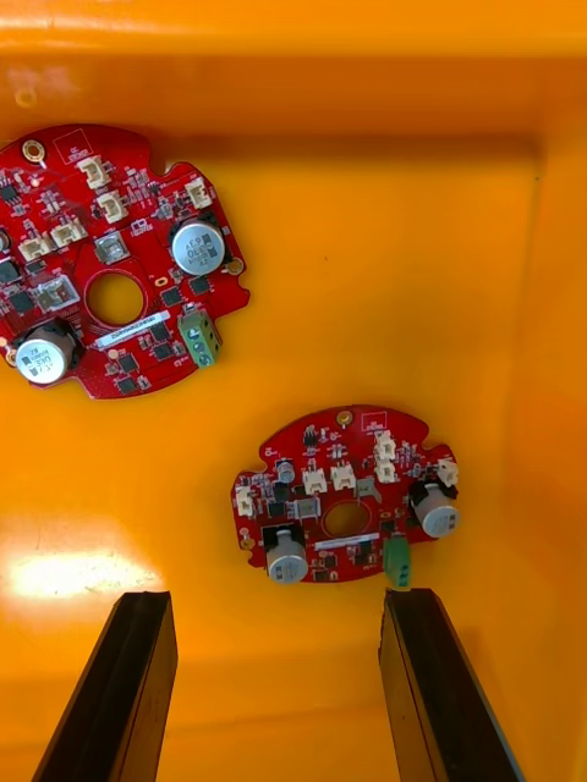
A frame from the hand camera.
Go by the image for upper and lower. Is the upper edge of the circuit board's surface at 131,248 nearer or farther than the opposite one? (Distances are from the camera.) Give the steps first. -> Normal (right, down, forward): (0.17, 0.45, -0.88)
Result: nearer
